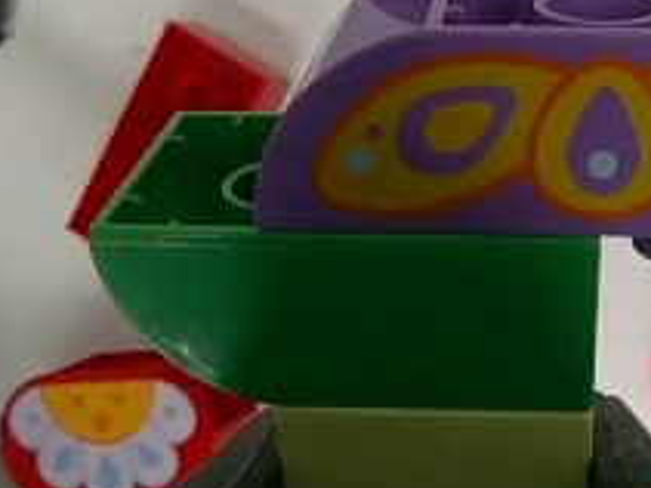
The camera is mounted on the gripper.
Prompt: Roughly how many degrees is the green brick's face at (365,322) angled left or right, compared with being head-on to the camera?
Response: left by 7 degrees

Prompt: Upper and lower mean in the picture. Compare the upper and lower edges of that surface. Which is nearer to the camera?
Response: the upper edge

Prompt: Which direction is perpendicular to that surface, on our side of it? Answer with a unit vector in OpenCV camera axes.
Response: [-0.13, 0.51, -0.85]

